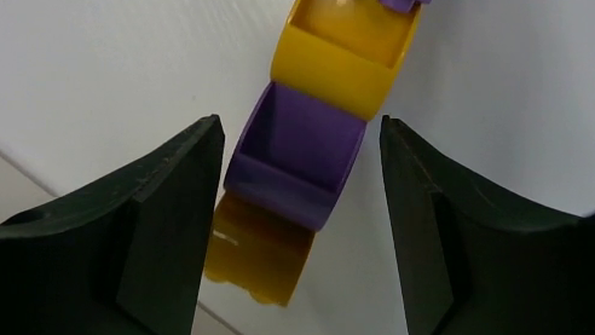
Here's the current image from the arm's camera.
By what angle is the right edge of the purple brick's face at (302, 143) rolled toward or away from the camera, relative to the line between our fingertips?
2° toward
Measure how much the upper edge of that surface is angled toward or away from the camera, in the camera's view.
5° toward
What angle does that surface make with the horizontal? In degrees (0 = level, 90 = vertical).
15°
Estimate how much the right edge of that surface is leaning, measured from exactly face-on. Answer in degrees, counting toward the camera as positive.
4
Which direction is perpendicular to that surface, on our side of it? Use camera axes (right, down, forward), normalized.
(-0.08, 0.14, -0.99)
